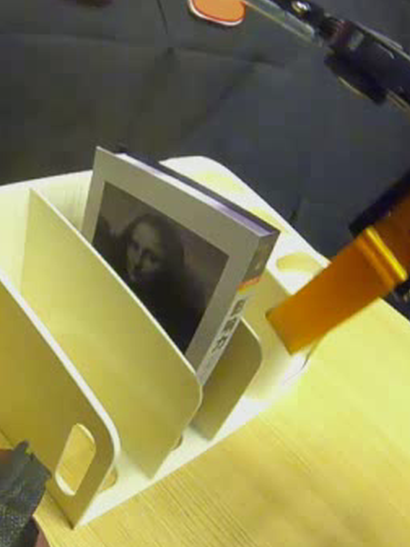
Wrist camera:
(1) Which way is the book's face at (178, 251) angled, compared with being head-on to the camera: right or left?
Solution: Left
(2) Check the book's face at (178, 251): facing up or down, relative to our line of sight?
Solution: Down
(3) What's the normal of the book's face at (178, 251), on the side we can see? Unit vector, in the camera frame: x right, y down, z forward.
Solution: (-0.61, 0.14, -0.78)
